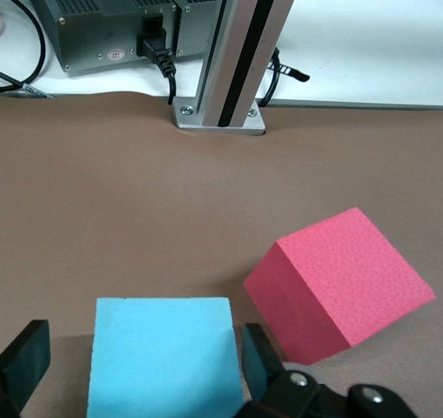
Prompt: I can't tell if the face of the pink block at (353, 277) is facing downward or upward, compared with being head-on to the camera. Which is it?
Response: up

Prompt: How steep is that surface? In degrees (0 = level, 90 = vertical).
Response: 1°

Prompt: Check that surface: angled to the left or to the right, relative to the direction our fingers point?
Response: right

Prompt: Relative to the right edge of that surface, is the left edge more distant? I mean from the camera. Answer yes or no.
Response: no

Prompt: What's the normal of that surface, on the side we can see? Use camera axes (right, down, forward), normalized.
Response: (0.23, -0.56, -0.80)

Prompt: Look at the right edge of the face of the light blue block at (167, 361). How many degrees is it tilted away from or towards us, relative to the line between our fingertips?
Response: away by 7°

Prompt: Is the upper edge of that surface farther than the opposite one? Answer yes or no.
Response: yes

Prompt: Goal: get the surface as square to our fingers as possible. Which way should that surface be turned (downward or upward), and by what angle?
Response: turn it down by 39°

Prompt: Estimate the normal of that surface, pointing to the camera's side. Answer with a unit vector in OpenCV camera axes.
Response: (0.24, -0.56, -0.79)

